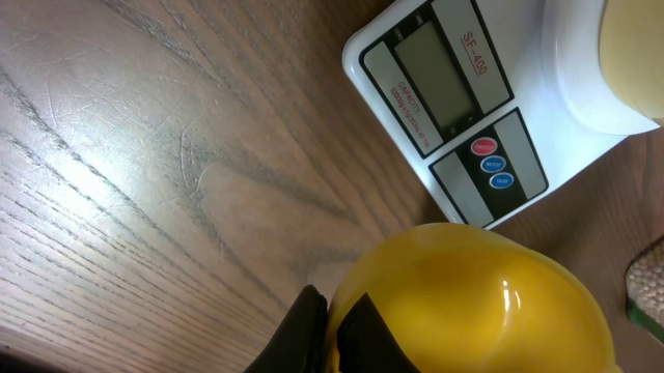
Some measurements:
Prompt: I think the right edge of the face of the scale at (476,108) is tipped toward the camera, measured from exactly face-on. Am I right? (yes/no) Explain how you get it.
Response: Normal (right, down, forward): [0.15, 0.52, -0.84]
Result: no

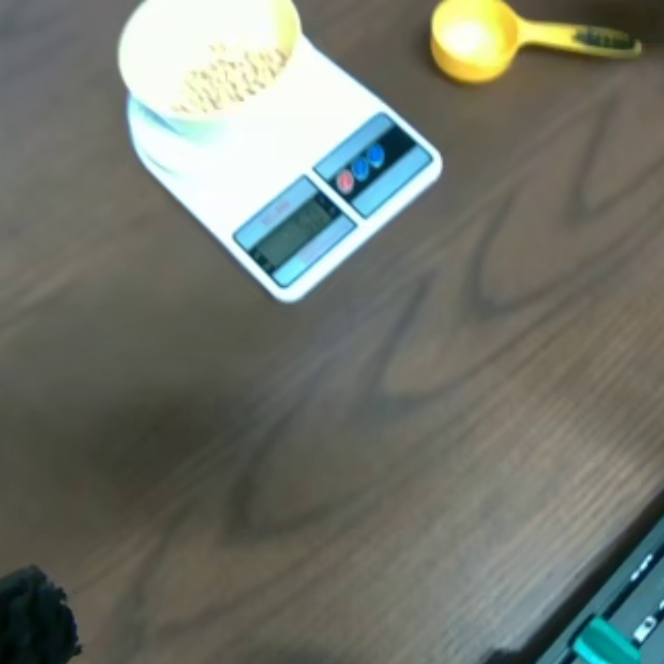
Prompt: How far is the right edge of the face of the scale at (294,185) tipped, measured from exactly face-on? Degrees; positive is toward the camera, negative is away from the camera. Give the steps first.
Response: Normal (right, down, forward): [-0.08, -0.32, -0.94]
Result: 9

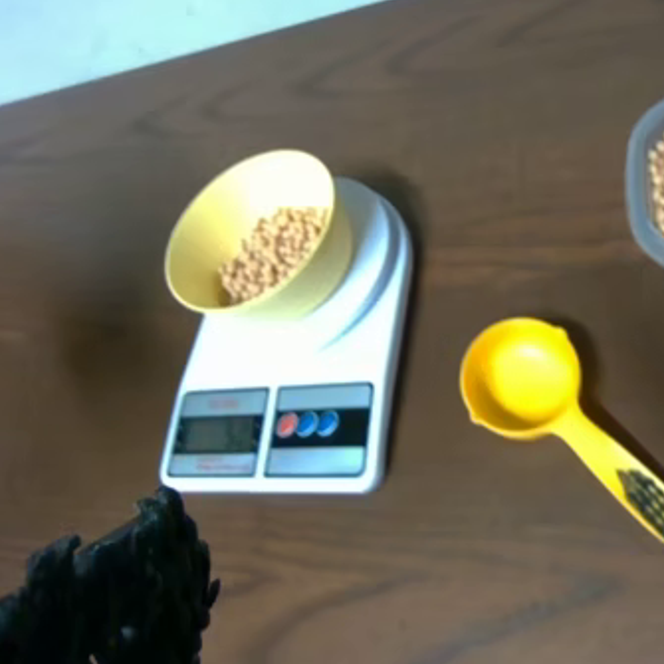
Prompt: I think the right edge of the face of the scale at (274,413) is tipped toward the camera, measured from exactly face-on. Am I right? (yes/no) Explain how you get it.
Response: Normal (right, down, forward): [-0.51, -0.37, -0.78]
Result: yes

